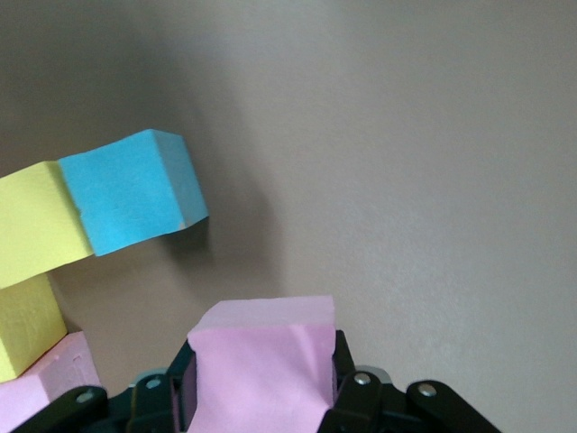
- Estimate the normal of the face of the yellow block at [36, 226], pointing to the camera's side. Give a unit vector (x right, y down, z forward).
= x=0.01, y=0.14, z=-0.99
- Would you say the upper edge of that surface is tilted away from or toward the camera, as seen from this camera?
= Toward the camera
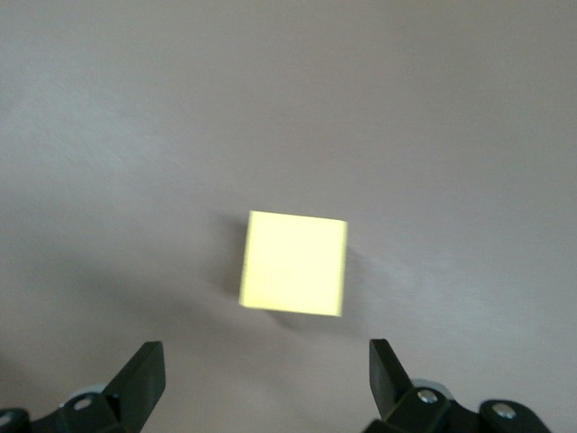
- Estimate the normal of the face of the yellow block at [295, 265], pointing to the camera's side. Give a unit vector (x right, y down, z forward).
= x=0.02, y=-0.17, z=-0.98
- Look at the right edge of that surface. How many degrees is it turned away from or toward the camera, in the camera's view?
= 2° away from the camera
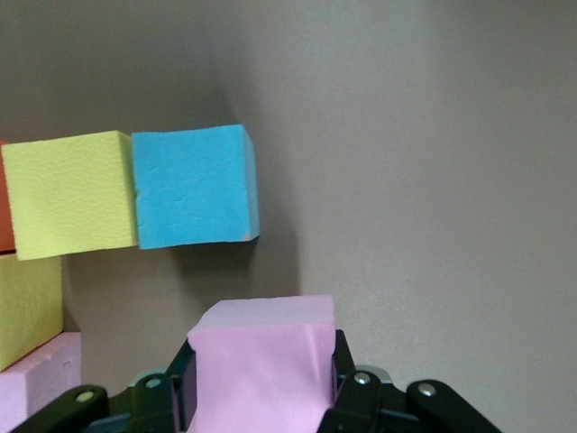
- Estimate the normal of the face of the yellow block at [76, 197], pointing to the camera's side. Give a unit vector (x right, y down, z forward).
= x=0.02, y=0.01, z=-1.00
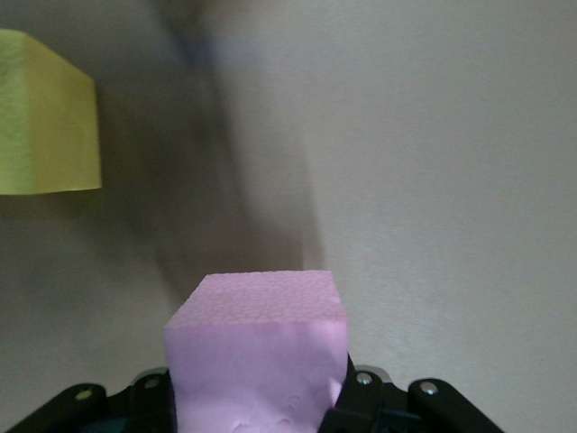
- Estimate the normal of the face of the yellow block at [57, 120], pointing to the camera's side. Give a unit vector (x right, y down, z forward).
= x=0.99, y=-0.02, z=0.12
